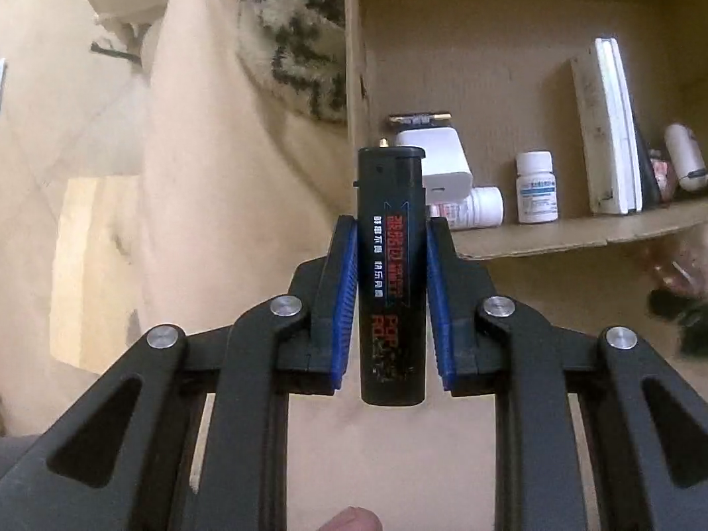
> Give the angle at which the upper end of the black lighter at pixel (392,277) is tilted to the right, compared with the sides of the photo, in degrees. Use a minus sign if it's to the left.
-1
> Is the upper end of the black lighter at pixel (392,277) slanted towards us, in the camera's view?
Yes.
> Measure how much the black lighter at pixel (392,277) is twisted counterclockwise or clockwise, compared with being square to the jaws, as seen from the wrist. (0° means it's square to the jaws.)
CCW by 1°.
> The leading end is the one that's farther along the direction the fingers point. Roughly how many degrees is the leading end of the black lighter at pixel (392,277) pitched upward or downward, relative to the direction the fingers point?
Up by 63°.
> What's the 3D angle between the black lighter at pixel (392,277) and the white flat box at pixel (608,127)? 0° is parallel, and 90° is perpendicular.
4°.
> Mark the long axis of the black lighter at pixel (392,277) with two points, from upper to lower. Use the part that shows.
(390,146) and (394,406)
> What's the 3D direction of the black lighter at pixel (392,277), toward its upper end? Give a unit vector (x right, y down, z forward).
[-0.01, -0.99, -0.15]
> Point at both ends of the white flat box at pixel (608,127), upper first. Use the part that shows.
(593,38) and (616,216)
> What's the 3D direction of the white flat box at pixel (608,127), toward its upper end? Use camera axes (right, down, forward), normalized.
[-0.07, -0.98, -0.19]
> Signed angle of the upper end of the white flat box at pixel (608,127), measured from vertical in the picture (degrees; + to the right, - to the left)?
-7
